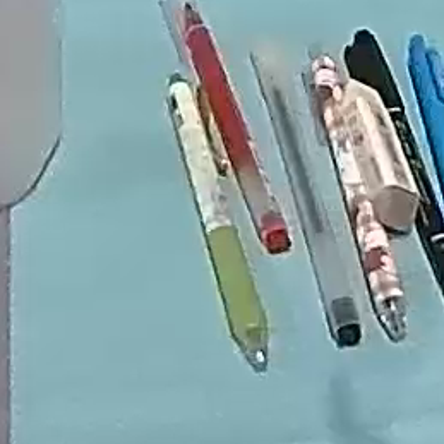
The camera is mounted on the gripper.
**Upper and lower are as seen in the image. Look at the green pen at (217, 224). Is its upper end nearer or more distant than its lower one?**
More distant.

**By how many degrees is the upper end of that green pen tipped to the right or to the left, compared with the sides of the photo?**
16° left.

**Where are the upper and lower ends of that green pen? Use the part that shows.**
(175, 75) and (260, 370)

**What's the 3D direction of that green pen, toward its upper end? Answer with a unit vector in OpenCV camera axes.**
x=-0.22, y=-0.79, z=0.57

